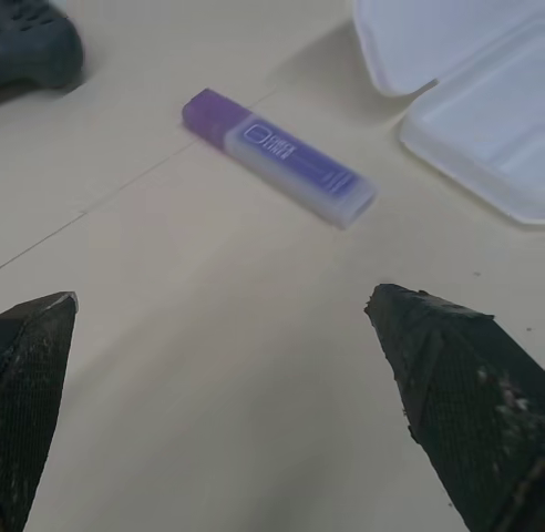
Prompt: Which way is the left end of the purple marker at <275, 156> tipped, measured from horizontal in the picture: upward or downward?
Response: Up

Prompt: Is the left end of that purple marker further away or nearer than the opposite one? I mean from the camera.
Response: Further away

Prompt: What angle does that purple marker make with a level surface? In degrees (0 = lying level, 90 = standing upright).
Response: 1°

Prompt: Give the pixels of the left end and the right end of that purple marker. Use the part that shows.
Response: <187, 99> and <362, 213>

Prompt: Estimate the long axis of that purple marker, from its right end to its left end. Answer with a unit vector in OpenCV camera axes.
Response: [-0.73, -0.60, 0.33]

